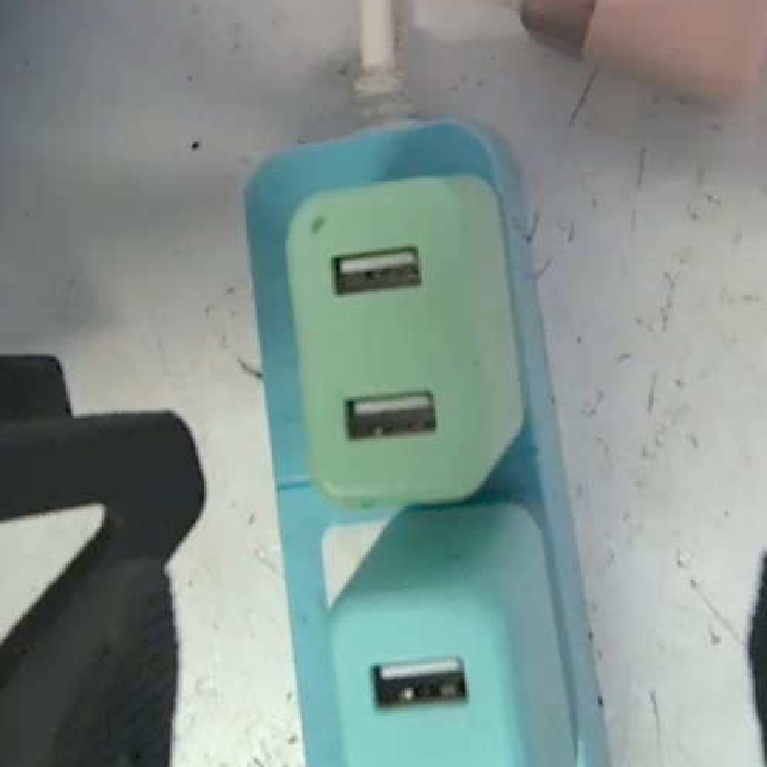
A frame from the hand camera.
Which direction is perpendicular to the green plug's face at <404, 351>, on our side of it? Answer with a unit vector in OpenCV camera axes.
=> [-0.23, 0.21, -0.95]
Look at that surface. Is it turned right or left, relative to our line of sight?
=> left
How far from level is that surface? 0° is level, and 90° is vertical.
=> 3 degrees
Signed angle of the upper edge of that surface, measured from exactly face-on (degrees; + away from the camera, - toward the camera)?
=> -11
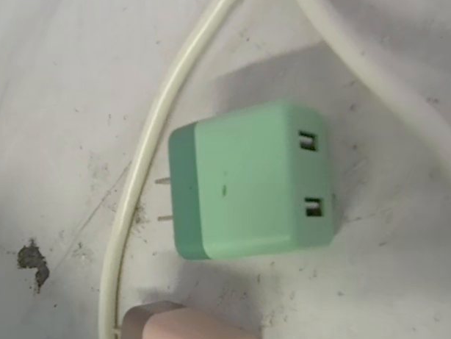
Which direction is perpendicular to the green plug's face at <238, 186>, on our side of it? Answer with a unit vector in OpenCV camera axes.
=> [-0.58, -0.08, -0.81]
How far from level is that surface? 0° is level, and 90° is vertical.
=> 3 degrees
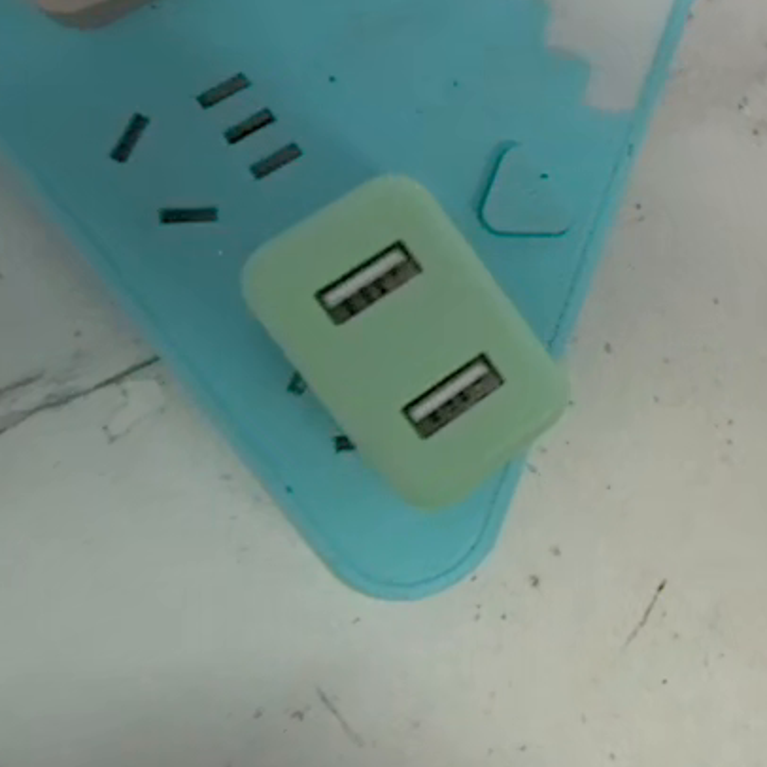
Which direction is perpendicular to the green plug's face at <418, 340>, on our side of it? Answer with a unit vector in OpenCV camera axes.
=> [-0.01, -0.01, -1.00]
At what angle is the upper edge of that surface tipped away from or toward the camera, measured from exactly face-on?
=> 2 degrees away
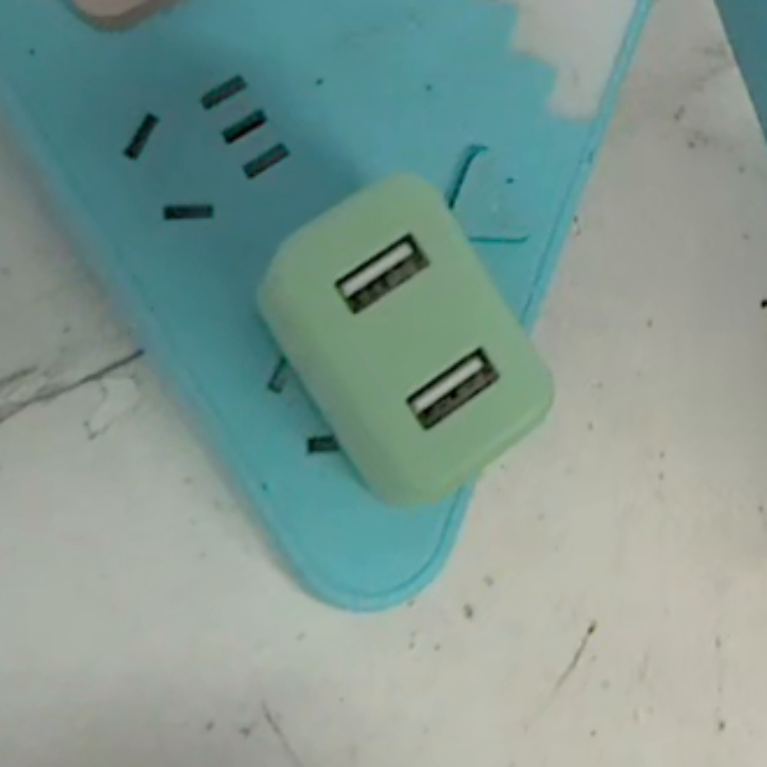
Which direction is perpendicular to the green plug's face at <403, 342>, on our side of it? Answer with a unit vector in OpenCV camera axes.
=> [0.11, -0.06, -0.99]
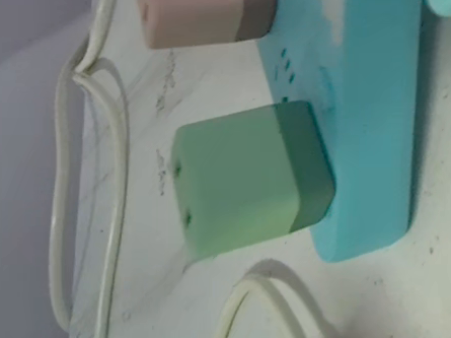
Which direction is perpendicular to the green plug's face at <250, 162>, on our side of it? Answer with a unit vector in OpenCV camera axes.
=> [0.11, -0.47, -0.88]
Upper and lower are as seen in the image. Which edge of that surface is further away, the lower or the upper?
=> upper
